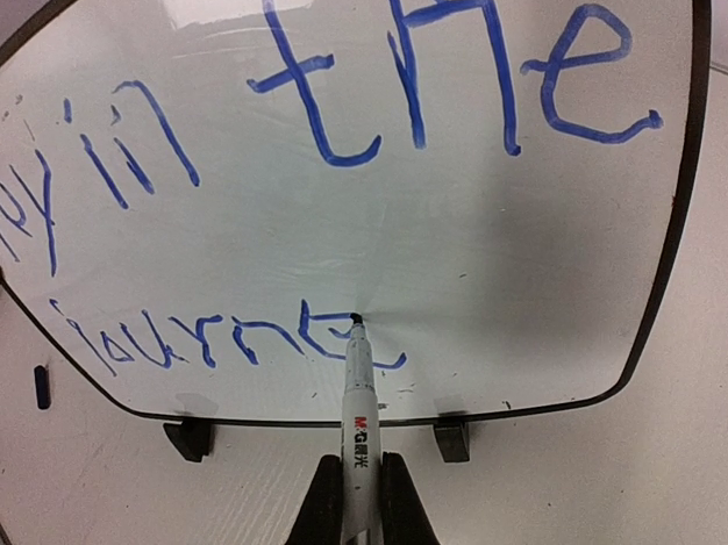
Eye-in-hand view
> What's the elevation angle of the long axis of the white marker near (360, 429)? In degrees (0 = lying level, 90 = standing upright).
31°
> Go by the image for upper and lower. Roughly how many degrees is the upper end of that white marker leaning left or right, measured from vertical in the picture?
left by 1°
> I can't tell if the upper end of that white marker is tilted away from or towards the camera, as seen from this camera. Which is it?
away from the camera
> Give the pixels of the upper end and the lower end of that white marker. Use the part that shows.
(359, 314) and (363, 544)
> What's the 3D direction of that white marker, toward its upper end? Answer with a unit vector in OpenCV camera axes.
x=-0.02, y=-0.52, z=0.85
